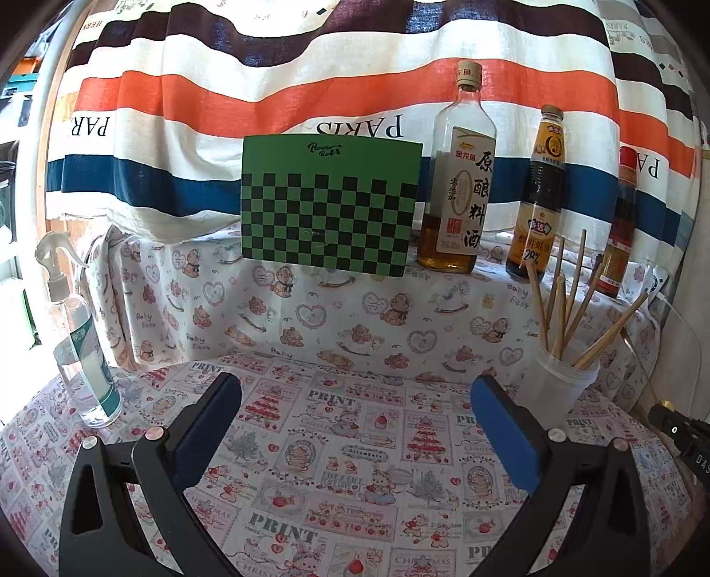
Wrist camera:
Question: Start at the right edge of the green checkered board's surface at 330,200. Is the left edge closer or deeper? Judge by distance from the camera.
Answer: Deeper

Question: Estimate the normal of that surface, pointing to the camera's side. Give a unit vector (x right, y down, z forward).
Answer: [-0.12, 0.42, -0.90]

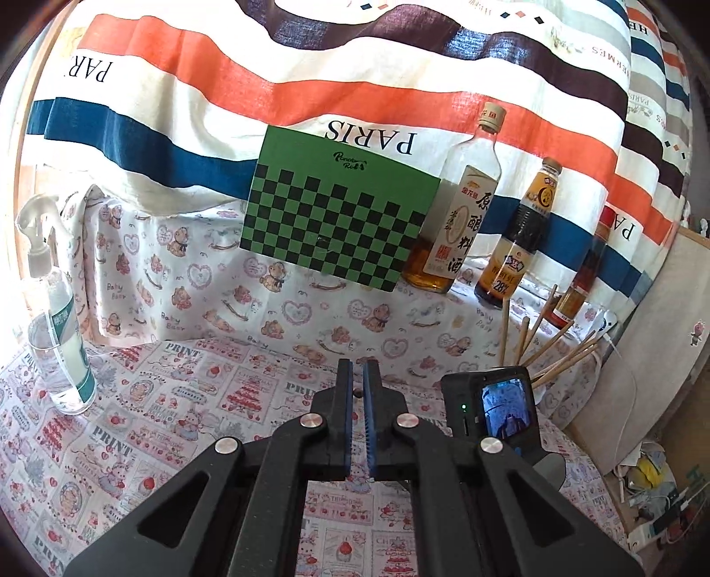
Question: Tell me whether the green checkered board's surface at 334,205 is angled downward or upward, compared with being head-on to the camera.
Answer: Down

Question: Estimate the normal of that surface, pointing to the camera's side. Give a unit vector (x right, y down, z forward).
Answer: [0.00, 0.48, -0.88]

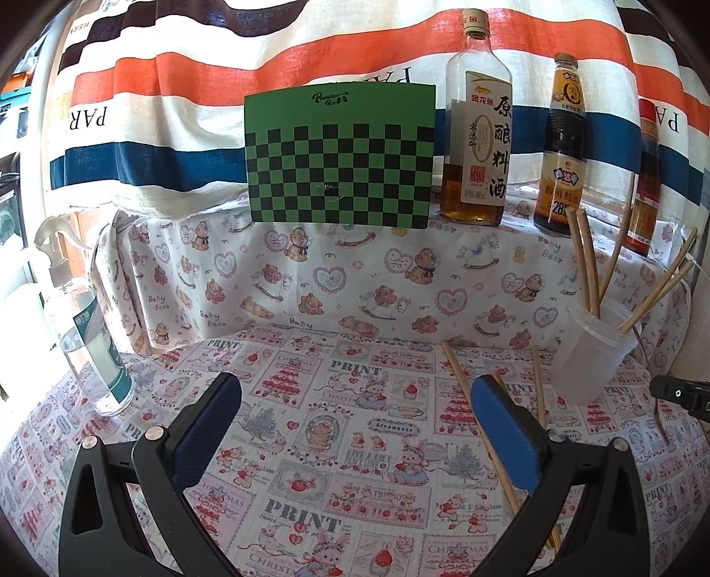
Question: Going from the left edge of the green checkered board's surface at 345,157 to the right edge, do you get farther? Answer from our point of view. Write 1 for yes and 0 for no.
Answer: 0

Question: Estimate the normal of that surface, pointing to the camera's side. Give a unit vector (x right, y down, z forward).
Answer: [-0.16, 0.50, -0.85]

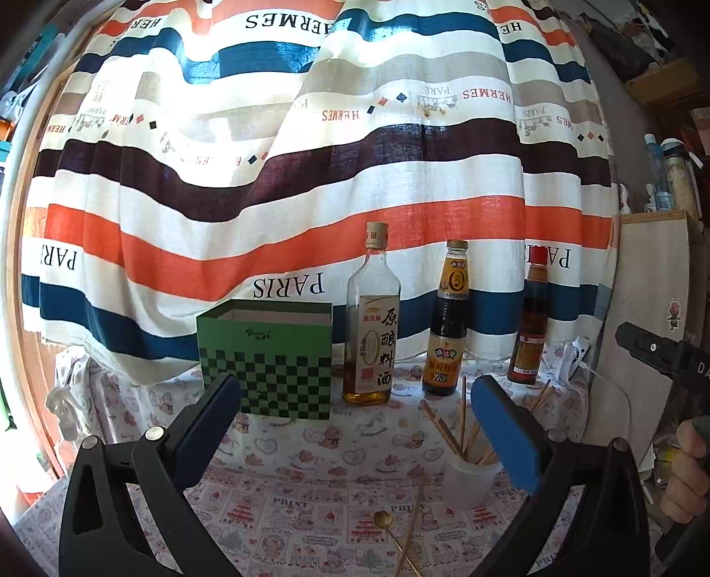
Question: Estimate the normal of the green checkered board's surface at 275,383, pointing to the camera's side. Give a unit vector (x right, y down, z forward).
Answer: [0.07, 0.16, -0.99]

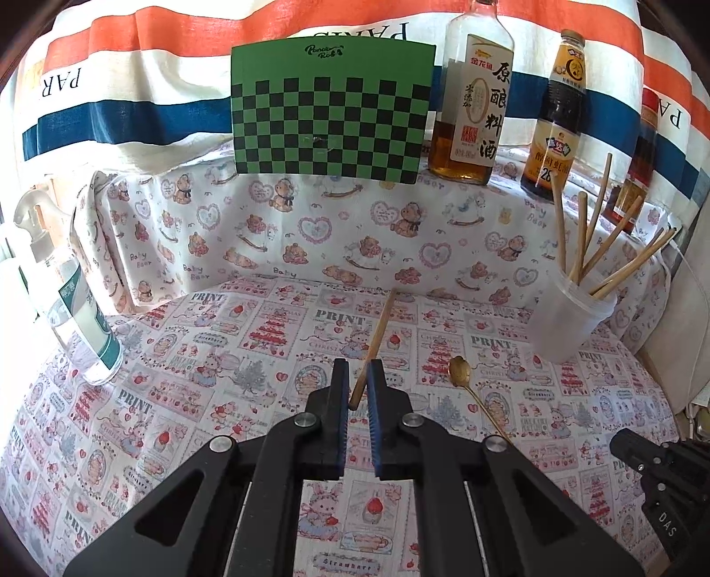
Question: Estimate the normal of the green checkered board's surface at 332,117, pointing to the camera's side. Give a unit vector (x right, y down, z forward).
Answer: [-0.10, 0.67, -0.74]

